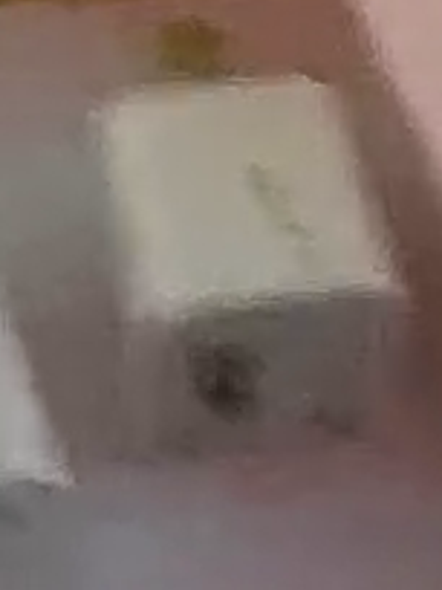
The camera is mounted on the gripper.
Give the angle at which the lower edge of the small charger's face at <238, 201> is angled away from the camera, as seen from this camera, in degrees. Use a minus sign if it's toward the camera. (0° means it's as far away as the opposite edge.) -37
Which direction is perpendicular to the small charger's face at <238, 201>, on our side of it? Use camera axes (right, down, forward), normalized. x=0.03, y=-0.57, z=-0.82
